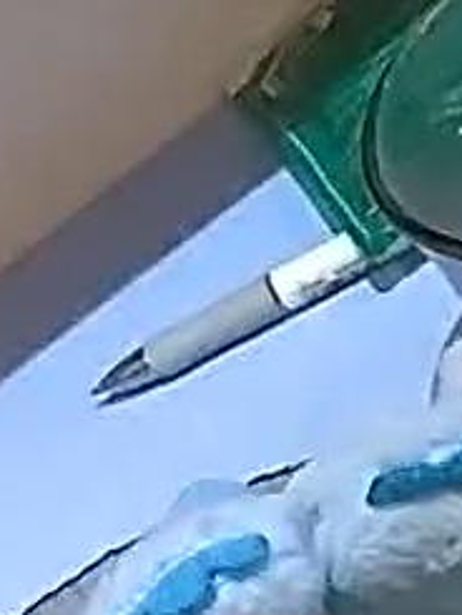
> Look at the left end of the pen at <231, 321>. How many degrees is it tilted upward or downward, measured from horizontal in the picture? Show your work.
Ends: left <92, 397>; right <371, 245>
Result: 28 deg downward
